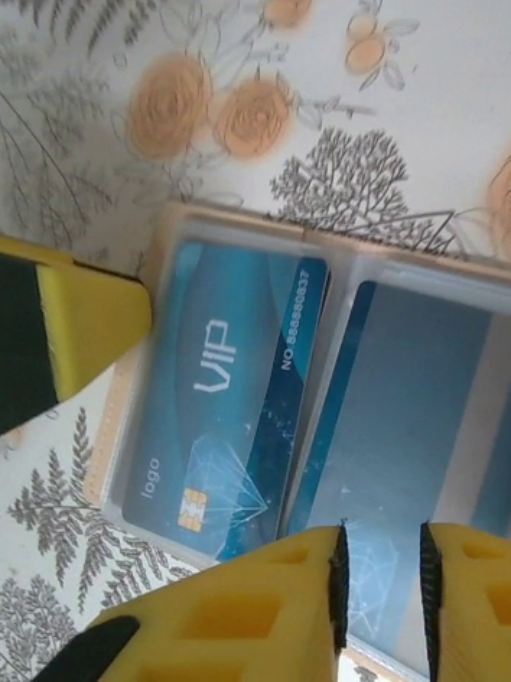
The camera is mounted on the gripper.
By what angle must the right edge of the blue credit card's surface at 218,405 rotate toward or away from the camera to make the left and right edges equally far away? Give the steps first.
Normal (right, down, forward): x=-0.57, y=-0.11, z=-0.82
Result: turn it 38° away from the camera
